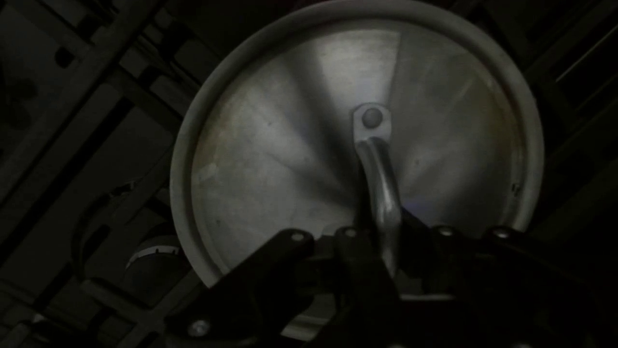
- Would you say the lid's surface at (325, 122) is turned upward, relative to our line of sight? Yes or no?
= no
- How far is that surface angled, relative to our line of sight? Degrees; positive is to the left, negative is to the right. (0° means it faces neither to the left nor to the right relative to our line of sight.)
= -3
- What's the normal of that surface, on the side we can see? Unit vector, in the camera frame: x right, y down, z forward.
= (0.01, 0.33, -0.94)
